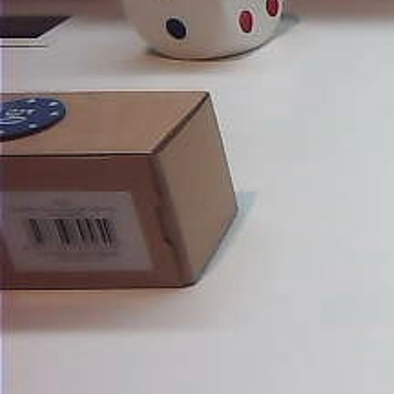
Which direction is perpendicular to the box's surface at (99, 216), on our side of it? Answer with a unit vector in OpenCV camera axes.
[-0.36, 0.48, -0.80]
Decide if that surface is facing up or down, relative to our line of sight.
down
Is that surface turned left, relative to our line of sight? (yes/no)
yes
